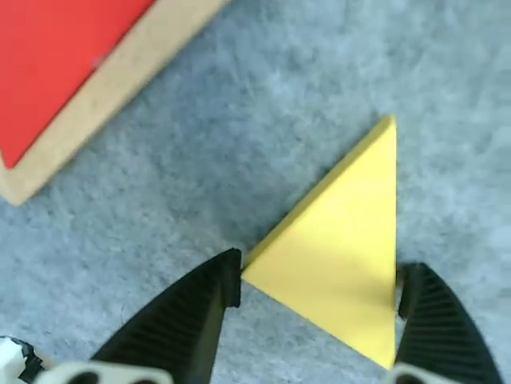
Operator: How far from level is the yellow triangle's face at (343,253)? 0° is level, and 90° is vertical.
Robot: 7 degrees.
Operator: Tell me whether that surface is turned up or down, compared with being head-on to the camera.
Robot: Down.
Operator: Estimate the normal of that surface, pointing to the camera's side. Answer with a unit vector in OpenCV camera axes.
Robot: x=-0.15, y=0.51, z=-0.85
